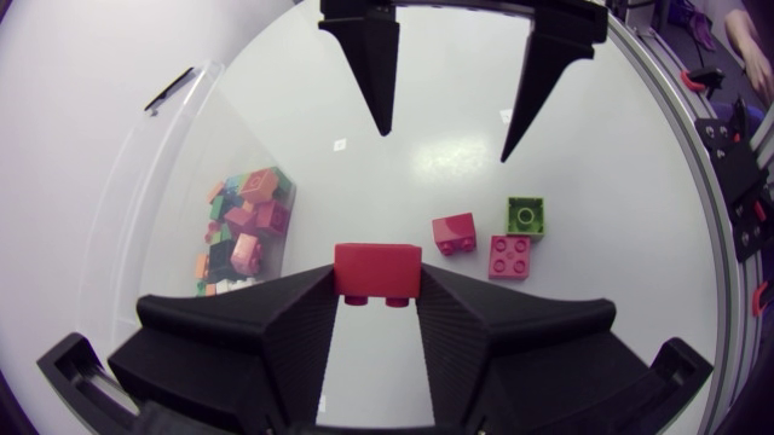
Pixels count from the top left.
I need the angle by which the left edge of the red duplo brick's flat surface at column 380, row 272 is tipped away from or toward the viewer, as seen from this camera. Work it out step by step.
Normal (right, down, forward): x=0.00, y=-0.05, z=-1.00
Result: 1° away

